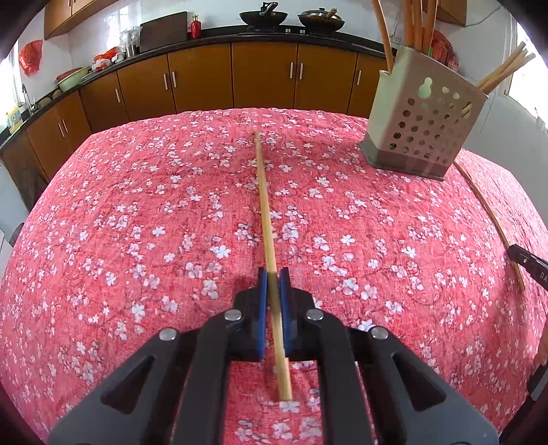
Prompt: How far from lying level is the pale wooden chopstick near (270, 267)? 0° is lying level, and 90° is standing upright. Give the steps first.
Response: Ends: upper (257, 131); lower (286, 401)
Axis, lower to upper (right, down, forward): x=-0.10, y=-0.78, z=0.62
Up: x=0.04, y=-0.62, z=-0.78
Result: 0°

